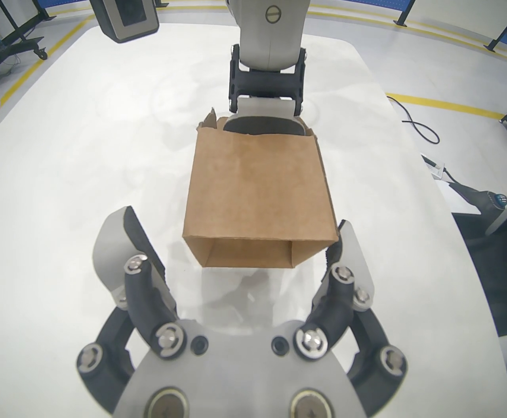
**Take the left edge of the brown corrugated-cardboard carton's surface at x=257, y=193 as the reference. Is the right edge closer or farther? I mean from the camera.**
farther

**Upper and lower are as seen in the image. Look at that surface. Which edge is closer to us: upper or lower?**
lower

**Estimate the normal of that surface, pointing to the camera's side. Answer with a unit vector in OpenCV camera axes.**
[0.10, -0.47, -0.88]

